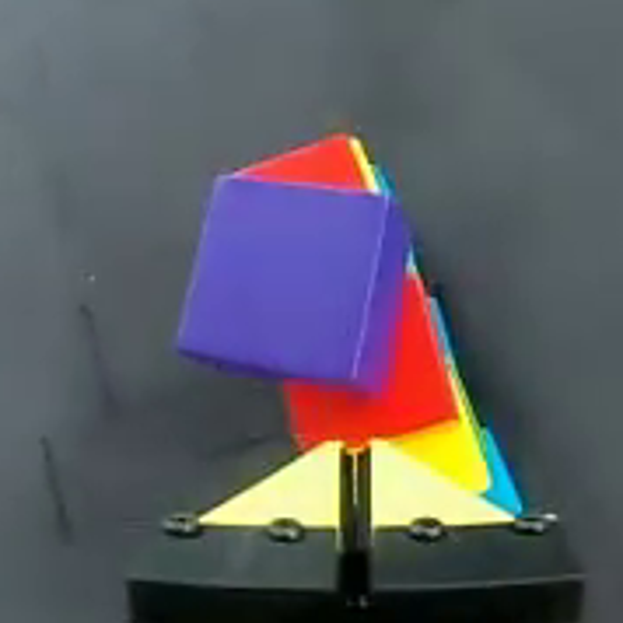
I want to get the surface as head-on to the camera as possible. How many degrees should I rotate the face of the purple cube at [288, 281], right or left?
Turn it 13 degrees right

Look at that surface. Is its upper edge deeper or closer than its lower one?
Deeper

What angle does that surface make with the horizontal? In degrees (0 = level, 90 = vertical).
1 degree

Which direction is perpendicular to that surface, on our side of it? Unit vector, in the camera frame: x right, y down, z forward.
[-0.20, -0.20, -0.96]

